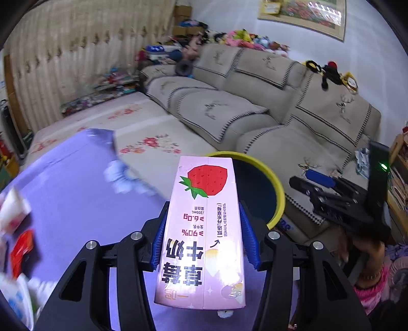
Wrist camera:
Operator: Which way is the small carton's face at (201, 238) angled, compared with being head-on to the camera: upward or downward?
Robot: upward
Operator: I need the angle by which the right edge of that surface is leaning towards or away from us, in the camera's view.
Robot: 3 degrees away from us
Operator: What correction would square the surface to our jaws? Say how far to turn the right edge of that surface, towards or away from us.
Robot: turn it 2 degrees towards us
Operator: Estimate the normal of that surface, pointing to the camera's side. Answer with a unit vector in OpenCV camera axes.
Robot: [0.06, -0.74, -0.67]
